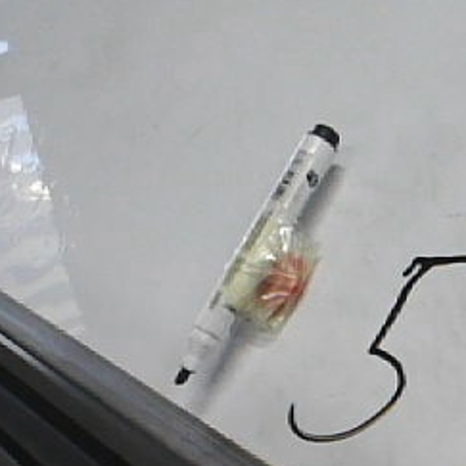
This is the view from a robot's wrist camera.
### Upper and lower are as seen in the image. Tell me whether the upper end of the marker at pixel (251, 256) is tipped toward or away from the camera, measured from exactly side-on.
away

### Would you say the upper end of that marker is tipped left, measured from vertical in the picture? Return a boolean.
false

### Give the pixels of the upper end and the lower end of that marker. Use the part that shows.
(328, 126) and (175, 383)

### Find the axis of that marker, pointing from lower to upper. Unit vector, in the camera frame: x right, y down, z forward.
(0.51, -0.83, 0.21)

